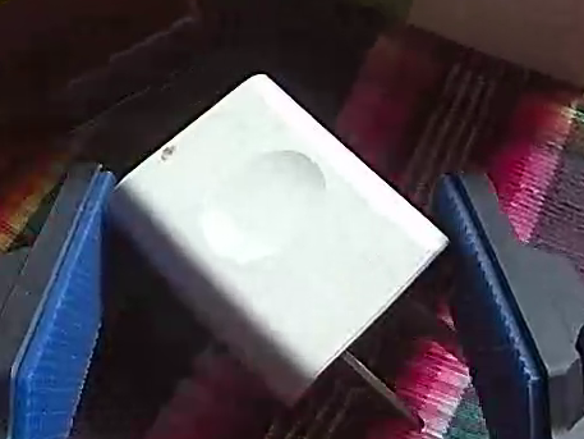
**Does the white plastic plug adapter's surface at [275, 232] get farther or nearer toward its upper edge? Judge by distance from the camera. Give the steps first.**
Normal (right, down, forward): [0.02, -0.33, -0.94]
Result: Farther.

